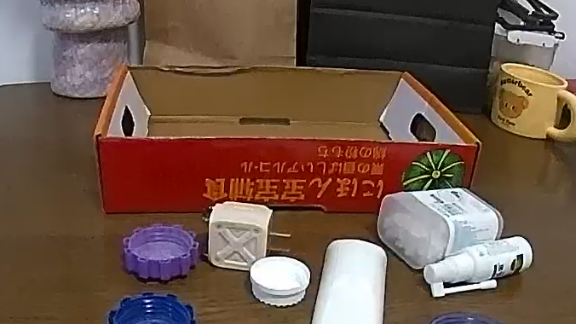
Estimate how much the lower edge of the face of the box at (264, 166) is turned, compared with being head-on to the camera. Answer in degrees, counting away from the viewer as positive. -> 26
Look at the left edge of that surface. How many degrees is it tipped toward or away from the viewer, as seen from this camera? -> Toward by 7 degrees
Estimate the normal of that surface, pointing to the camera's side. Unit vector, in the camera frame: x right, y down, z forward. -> [0.14, 0.43, -0.89]
